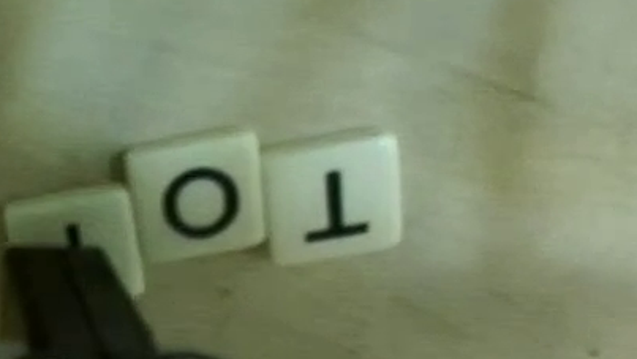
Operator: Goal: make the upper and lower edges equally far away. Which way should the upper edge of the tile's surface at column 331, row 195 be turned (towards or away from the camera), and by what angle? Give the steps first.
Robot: Normal (right, down, forward): [0.29, 0.43, -0.85]
Result: turn it away from the camera by 28°
